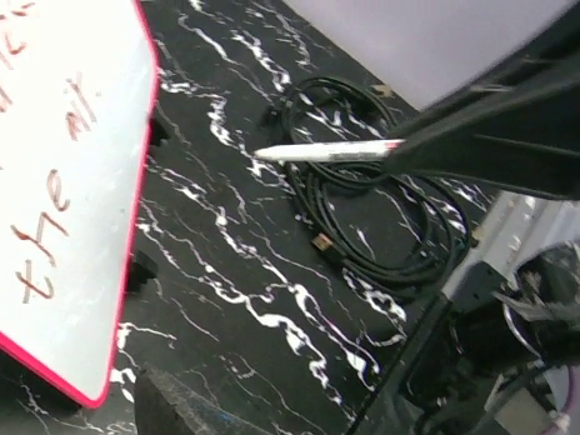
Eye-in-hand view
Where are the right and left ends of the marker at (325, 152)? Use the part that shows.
(402, 150) and (255, 154)

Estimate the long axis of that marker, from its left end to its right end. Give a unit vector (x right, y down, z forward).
x=1.00, y=0.03, z=0.07

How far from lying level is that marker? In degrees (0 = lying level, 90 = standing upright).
29 deg

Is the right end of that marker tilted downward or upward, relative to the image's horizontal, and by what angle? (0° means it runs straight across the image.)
Up by 2 deg

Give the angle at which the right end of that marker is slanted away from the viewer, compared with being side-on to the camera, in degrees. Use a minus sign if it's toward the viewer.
7

